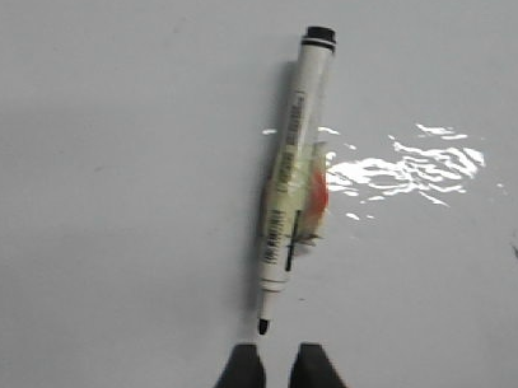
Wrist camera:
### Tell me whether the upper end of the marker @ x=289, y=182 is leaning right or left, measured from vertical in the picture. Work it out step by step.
Ends: upper x=320, y=26; lower x=259, y=333
Result: Right

